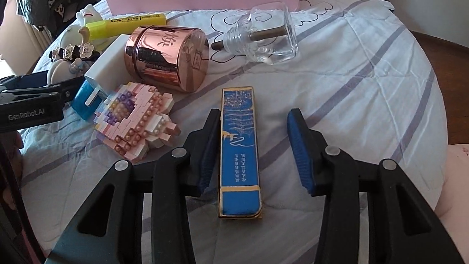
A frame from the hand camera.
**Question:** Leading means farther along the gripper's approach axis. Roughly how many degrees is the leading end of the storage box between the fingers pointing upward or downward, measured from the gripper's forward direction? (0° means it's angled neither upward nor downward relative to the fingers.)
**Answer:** 24 degrees up

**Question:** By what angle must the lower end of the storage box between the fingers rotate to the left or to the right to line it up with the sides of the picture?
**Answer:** Turn it 1 degree left

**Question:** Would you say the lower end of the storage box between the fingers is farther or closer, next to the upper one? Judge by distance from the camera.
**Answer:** Closer

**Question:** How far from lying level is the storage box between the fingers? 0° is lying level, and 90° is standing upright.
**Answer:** 5 degrees

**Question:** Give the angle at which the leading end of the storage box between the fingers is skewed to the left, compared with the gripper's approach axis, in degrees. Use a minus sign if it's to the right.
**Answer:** 4

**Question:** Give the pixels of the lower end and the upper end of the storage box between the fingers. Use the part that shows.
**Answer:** <241, 218> and <237, 87>

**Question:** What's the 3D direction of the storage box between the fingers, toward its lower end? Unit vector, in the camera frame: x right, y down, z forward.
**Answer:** (0.00, 0.84, -0.54)

